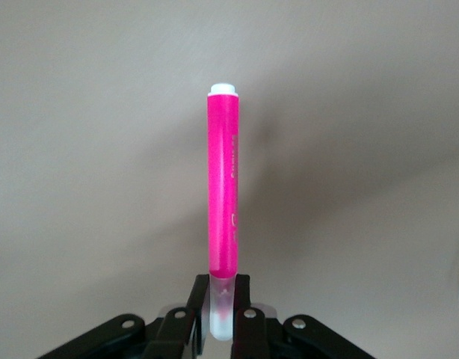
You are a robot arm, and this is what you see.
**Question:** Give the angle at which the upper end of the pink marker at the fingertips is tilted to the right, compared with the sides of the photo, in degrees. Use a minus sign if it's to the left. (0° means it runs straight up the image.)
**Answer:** 0

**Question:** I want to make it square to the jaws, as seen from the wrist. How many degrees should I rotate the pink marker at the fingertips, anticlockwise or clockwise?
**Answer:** Turn it 2° anticlockwise

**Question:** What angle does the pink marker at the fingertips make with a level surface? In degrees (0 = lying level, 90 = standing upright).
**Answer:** 5°

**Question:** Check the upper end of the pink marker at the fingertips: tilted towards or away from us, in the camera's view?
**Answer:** Towards us

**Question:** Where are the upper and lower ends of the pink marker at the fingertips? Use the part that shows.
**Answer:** [223, 84] and [222, 340]

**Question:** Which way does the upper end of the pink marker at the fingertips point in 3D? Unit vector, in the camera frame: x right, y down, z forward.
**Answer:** x=0.01, y=-0.98, z=-0.22

